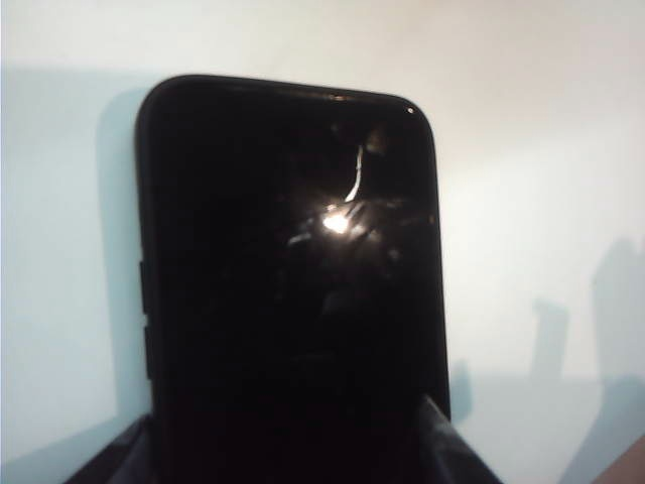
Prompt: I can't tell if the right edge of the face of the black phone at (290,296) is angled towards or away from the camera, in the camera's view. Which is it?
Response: away from the camera

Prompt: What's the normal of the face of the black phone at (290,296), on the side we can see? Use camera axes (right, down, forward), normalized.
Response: (0.44, -0.05, -0.90)

